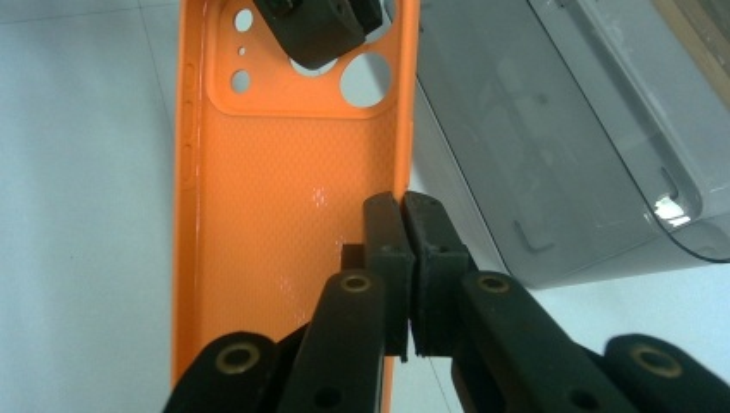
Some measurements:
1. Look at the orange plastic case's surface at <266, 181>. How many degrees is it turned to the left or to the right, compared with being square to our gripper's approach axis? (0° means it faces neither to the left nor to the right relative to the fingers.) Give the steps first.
Normal (right, down, forward): [-0.10, 0.02, -0.99]
Fingers: [-0.01, -0.31, 0.95]
Result: 6 degrees left
